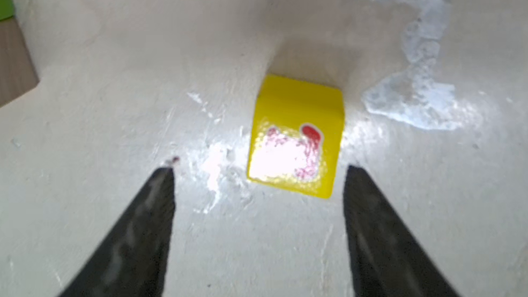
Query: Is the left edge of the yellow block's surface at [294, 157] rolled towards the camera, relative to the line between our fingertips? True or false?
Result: false
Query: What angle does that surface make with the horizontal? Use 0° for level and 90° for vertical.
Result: 4°
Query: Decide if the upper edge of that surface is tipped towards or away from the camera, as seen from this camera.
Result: towards the camera
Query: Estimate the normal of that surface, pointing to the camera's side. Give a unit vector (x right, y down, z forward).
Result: x=-0.15, y=0.47, z=-0.87
